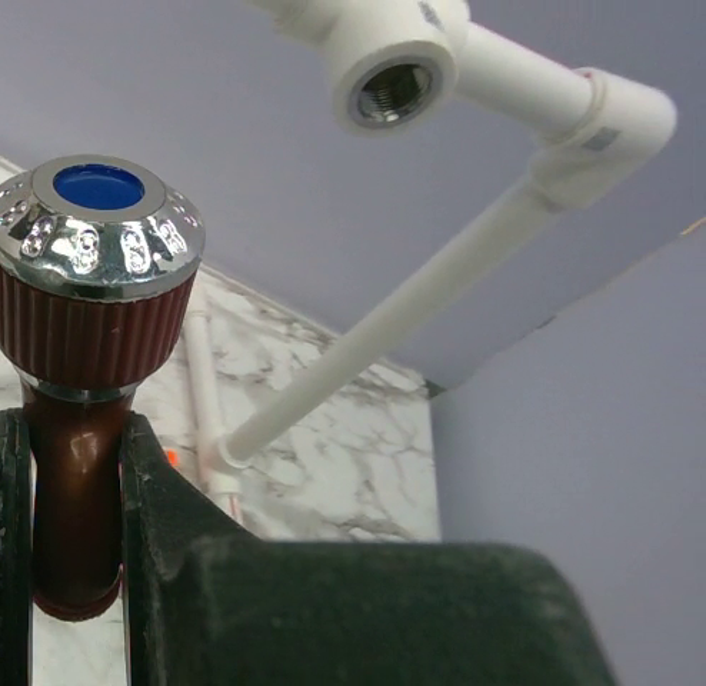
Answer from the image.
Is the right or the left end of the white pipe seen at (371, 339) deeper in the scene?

The left end

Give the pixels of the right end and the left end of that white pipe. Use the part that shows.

(543, 193) and (226, 460)

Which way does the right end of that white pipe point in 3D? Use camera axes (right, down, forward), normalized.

[0.59, -0.55, -0.59]

